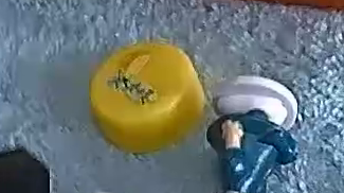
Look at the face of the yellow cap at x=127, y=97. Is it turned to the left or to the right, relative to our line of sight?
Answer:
To the left
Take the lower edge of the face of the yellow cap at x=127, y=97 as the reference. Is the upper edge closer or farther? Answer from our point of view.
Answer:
Farther
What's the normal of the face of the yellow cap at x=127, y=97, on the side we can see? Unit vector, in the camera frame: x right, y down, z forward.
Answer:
[-0.29, -0.63, -0.72]
